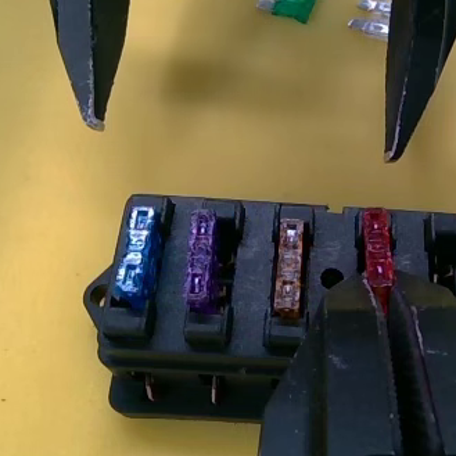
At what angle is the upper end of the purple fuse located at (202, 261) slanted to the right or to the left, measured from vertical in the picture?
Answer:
1 degree right
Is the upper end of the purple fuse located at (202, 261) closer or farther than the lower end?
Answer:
Farther
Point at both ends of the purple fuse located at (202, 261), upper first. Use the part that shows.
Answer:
(203, 210) and (201, 312)
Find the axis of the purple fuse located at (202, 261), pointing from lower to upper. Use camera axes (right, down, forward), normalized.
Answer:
[0.00, -0.89, 0.45]
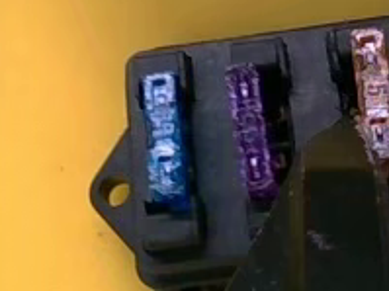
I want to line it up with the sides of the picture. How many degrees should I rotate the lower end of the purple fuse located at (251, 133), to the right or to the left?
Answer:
Turn it 11 degrees left
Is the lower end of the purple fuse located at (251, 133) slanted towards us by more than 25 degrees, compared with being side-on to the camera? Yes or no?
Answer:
No
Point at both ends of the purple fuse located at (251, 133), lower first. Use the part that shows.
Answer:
(264, 202) and (238, 64)
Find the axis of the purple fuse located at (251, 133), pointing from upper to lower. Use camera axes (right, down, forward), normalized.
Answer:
[0.16, 0.96, -0.22]
